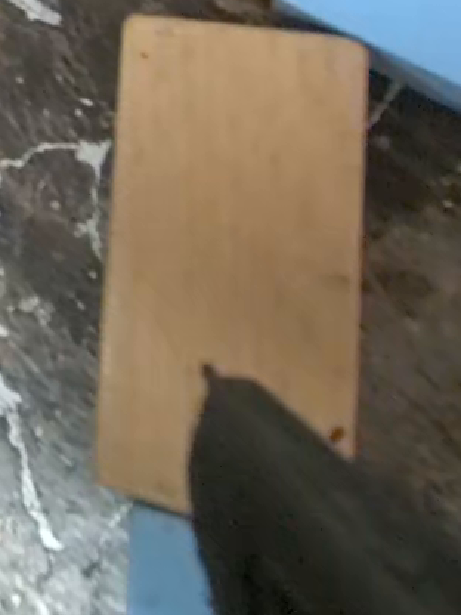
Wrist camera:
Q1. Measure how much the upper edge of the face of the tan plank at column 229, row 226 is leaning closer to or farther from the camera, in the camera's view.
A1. Closer to the camera by 4°

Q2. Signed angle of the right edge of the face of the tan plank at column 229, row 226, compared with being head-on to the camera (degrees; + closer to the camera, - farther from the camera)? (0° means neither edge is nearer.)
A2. 1

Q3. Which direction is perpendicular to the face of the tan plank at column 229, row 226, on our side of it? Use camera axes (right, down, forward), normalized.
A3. [-0.02, 0.12, -0.99]

